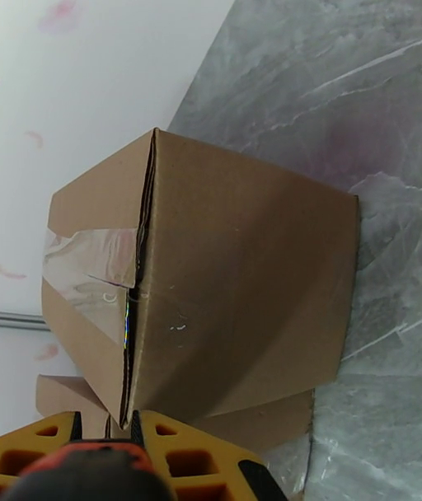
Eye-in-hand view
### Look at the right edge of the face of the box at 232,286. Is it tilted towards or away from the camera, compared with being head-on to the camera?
away

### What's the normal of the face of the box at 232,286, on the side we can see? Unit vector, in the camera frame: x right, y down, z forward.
(0.61, 0.05, -0.79)

